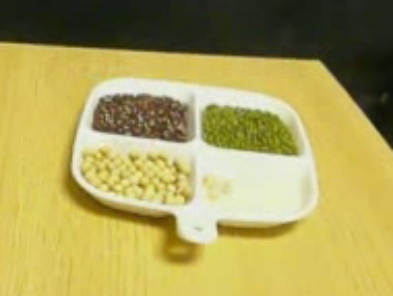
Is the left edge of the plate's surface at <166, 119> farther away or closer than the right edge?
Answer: closer
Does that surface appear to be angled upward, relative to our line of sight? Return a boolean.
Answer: true
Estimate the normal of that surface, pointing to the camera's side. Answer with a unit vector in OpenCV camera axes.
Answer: x=0.22, y=-0.78, z=-0.58
